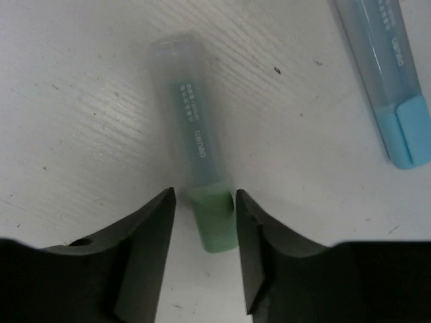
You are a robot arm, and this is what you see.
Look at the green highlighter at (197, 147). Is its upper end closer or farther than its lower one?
closer
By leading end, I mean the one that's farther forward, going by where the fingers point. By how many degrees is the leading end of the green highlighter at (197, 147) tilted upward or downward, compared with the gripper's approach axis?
55° up
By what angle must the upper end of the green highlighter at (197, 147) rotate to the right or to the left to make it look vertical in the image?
turn it 15° right
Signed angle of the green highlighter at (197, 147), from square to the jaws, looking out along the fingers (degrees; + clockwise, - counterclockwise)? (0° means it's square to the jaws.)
-17
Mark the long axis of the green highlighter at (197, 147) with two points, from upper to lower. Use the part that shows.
(168, 37) and (224, 250)
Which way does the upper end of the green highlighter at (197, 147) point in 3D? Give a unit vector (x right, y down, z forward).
(-0.23, -0.94, -0.24)
